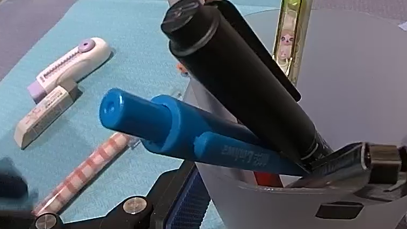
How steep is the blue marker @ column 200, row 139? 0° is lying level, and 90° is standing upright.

48 deg

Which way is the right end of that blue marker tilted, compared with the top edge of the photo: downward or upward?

down

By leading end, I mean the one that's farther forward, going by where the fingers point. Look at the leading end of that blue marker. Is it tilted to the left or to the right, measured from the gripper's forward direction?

right

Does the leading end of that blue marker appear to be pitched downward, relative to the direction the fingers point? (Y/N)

Y

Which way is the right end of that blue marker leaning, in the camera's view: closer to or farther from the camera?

farther

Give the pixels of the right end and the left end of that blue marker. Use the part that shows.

column 304, row 168 and column 100, row 102

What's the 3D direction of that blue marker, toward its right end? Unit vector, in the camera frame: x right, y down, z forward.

x=0.76, y=0.29, z=0.58

